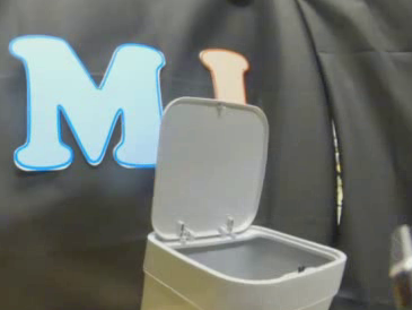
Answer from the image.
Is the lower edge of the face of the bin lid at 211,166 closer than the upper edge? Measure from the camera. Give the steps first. Normal (right, down, forward): [0.59, 0.11, -0.80]
Result: no
